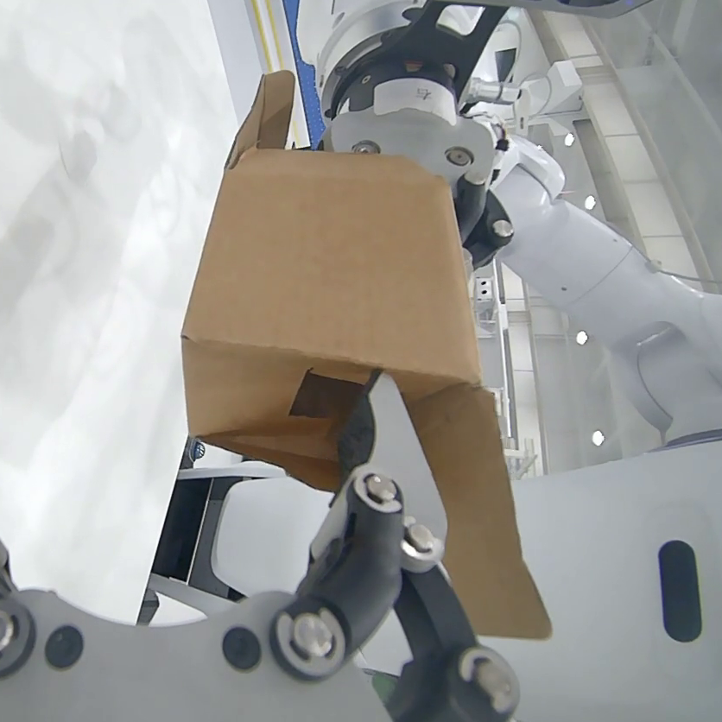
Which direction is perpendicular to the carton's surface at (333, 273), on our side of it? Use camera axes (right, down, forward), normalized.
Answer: [0.24, -0.50, -0.83]
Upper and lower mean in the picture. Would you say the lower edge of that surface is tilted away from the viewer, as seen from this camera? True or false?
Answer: False.
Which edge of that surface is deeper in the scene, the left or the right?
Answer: The right edge.
